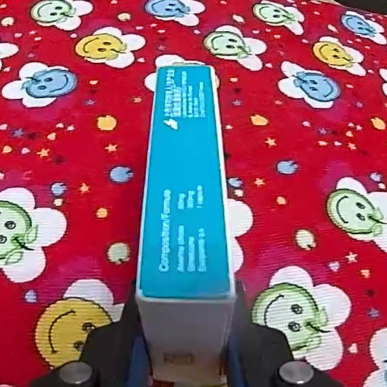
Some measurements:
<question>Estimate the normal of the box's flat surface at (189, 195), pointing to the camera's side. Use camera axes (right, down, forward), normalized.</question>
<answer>[-0.05, -0.66, -0.75]</answer>
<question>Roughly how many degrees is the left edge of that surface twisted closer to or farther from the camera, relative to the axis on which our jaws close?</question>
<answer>4 degrees farther from the camera</answer>
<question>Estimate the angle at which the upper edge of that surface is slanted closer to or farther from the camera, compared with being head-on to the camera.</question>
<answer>41 degrees farther from the camera</answer>
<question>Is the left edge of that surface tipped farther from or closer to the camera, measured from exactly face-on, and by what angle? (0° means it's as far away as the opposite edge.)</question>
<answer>5 degrees farther from the camera</answer>
